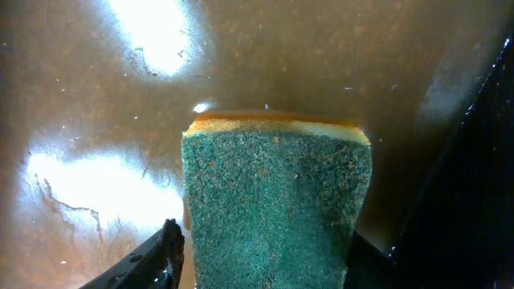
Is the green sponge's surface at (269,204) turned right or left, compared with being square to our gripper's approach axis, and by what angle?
3° left
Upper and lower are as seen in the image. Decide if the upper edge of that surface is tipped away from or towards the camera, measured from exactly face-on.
towards
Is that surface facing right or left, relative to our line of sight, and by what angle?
0°
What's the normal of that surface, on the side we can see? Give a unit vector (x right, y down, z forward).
x=-0.05, y=0.29, z=-0.96
